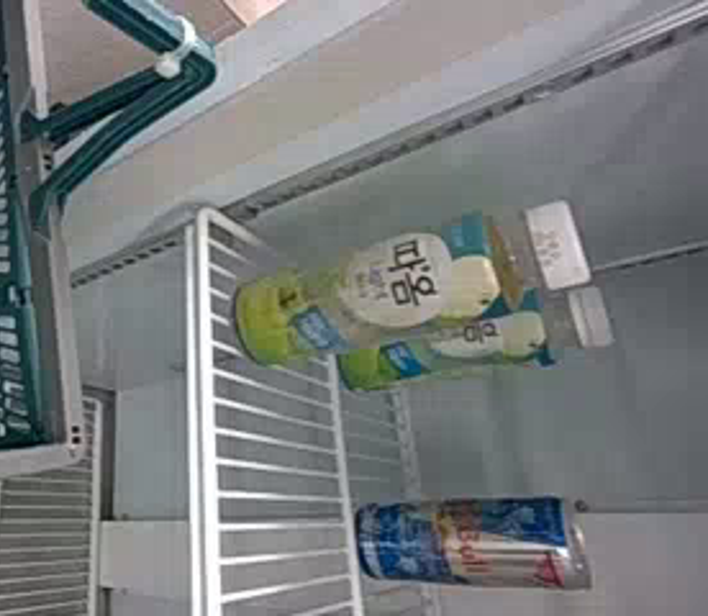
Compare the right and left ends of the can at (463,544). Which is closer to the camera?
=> The right end.
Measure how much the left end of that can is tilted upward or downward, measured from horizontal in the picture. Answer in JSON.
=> {"direction": "up", "degrees": 1}
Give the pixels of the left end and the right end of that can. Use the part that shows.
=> (358,543) and (584,545)
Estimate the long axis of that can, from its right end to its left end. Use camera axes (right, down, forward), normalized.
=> [-0.90, 0.25, 0.36]
